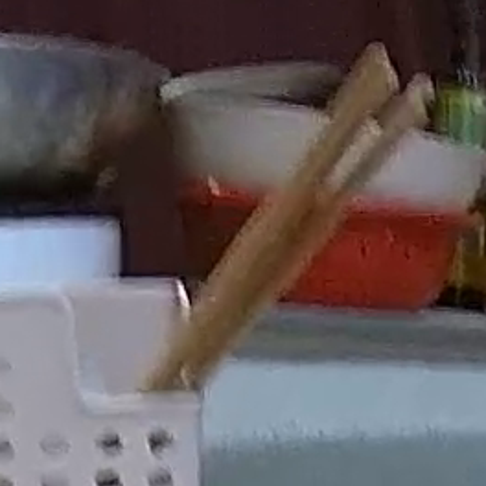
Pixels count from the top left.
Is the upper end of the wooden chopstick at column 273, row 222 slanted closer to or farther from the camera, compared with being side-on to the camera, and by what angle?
Closer to the camera by 17 deg.
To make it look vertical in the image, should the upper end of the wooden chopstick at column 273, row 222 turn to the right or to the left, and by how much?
Turn it to the left by 35 deg.
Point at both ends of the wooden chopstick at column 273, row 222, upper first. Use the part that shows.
column 395, row 54 and column 154, row 396
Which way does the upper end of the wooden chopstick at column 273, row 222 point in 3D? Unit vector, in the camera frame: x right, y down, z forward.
(0.52, -0.80, -0.31)
